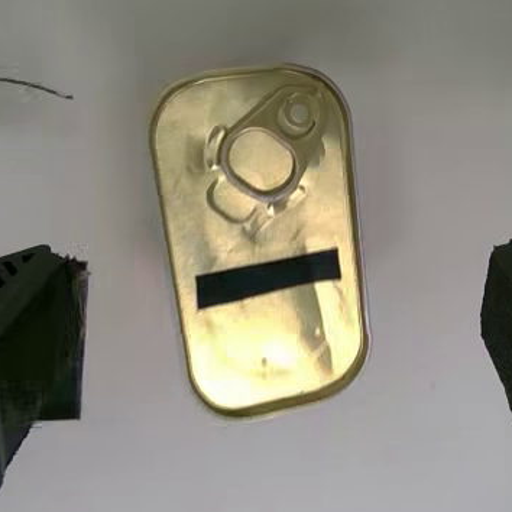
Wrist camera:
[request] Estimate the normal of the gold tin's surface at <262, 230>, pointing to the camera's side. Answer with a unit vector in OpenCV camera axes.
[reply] (0.04, 0.30, -0.95)
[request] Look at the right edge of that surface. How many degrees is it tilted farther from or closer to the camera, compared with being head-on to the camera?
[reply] 3 deg farther
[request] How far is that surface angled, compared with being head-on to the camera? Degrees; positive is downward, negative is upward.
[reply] 15
